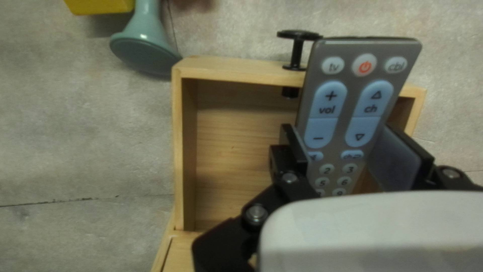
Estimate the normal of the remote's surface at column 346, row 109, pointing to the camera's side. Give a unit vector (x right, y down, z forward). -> x=0.06, y=0.61, z=-0.79
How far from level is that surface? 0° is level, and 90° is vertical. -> 13°
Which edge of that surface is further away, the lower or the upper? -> lower
